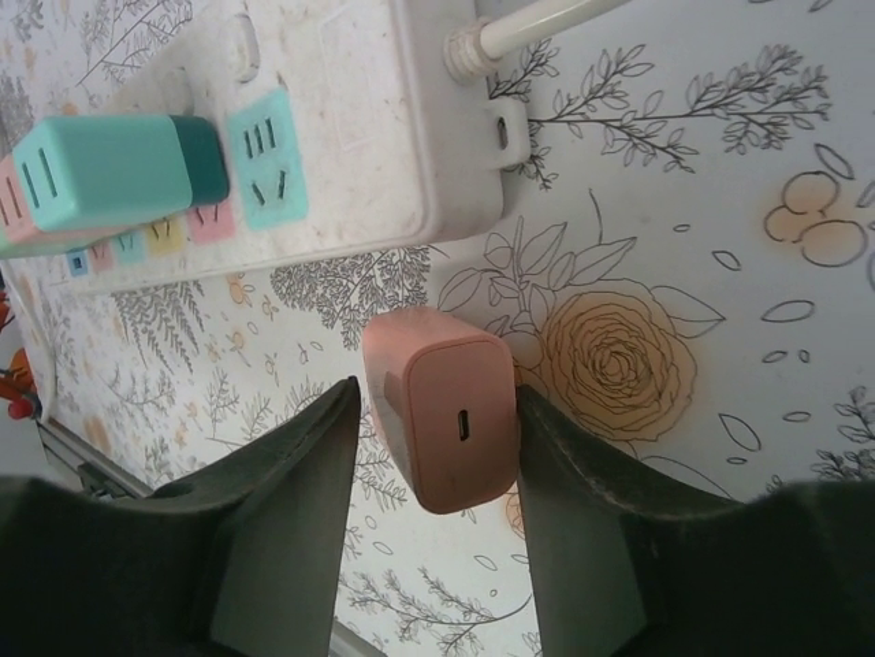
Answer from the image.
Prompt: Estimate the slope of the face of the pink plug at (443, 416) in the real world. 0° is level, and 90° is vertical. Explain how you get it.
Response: Normal (right, down, forward): x=0.29, y=0.21, z=-0.94
Up: x=-0.66, y=0.25, z=-0.71
Result: 58°.

